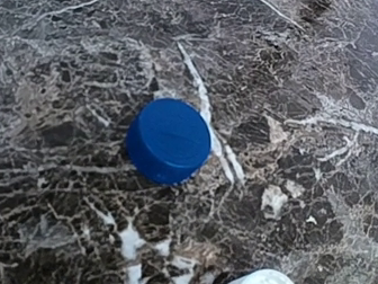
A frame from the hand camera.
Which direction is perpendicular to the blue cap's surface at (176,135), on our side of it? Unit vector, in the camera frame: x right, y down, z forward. [0.41, -0.48, -0.78]
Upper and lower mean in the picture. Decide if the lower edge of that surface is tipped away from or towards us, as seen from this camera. Towards.
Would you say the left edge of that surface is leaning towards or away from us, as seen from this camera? Towards.
